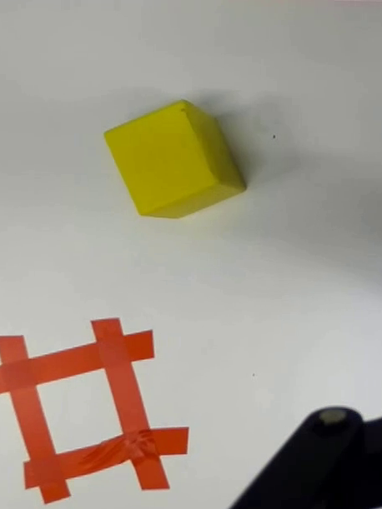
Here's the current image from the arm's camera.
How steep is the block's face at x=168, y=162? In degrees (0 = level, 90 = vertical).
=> 2°
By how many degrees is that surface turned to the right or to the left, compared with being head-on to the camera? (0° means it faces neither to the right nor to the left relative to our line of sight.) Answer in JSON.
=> {"direction": "left", "degrees": 22}
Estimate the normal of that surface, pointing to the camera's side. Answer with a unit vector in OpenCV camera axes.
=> x=-0.35, y=0.06, z=-0.94
